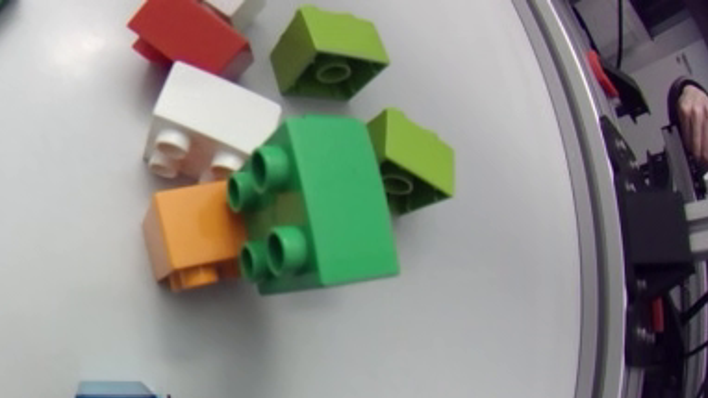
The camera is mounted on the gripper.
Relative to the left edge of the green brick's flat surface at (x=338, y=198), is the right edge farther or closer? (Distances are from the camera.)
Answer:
Farther.
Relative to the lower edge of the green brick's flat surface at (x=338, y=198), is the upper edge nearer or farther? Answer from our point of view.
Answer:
Farther.
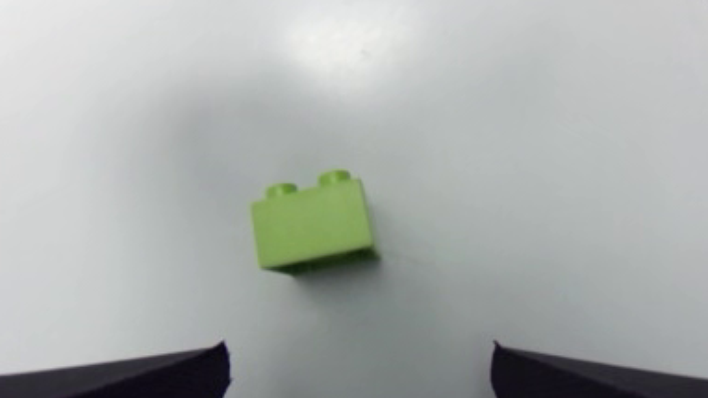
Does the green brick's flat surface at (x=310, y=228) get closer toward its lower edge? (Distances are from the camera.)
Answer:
Yes.
